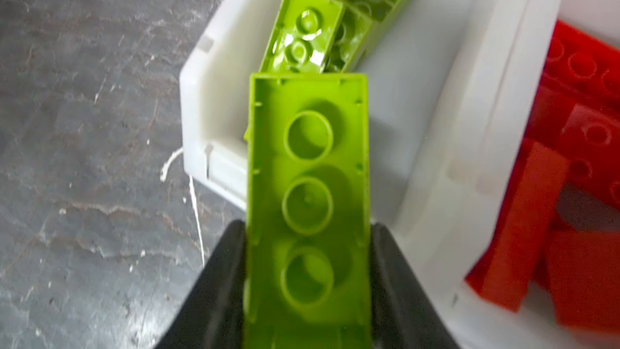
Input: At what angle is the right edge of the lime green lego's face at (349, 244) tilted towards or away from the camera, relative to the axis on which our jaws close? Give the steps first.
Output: Normal (right, down, forward): (-0.01, 0.05, -1.00)
Line between the fingertips: (1.00, -0.01, 0.01)
Result: towards by 1 deg
